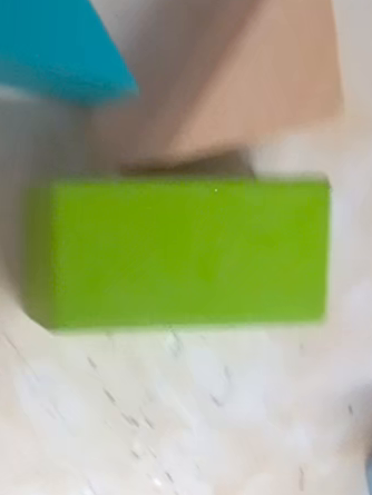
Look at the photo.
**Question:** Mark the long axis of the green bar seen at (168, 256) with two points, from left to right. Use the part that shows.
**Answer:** (24, 262) and (329, 249)

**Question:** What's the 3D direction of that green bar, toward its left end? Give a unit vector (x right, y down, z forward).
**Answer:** [-0.91, 0.02, -0.41]

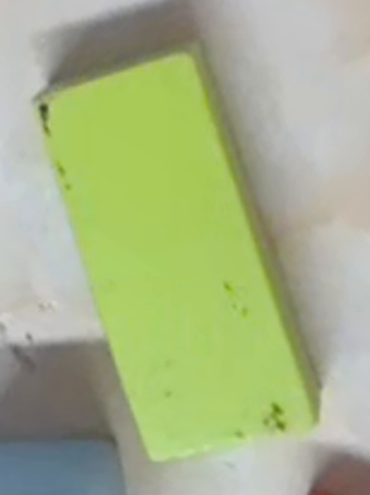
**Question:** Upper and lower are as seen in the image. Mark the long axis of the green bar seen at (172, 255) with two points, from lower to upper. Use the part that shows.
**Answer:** (232, 453) and (116, 70)

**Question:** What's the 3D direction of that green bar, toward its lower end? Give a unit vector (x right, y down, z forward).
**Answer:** [0.29, 0.94, 0.17]

